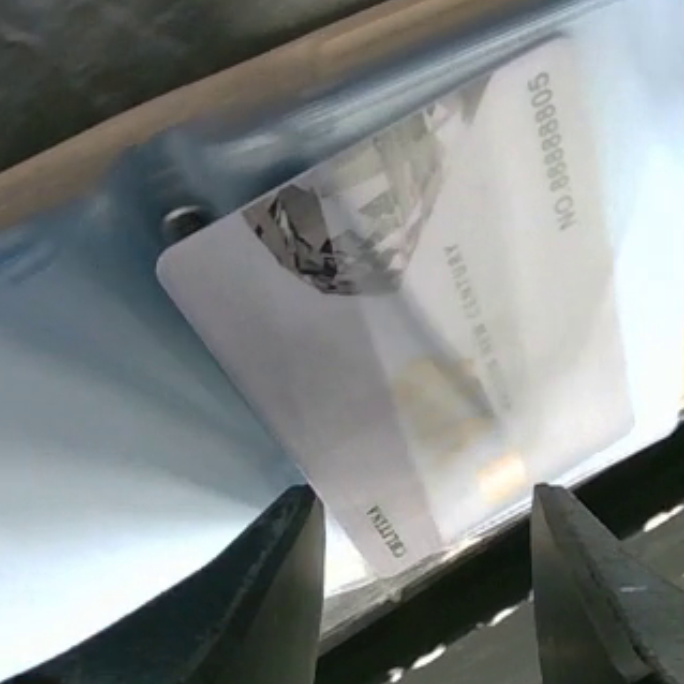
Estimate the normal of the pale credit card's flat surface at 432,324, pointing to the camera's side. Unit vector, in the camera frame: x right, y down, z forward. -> (0.36, 0.60, -0.71)
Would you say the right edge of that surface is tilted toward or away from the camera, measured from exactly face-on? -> away from the camera
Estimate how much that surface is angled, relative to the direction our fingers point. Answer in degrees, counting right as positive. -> 25
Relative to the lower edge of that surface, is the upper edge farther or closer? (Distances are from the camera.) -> closer
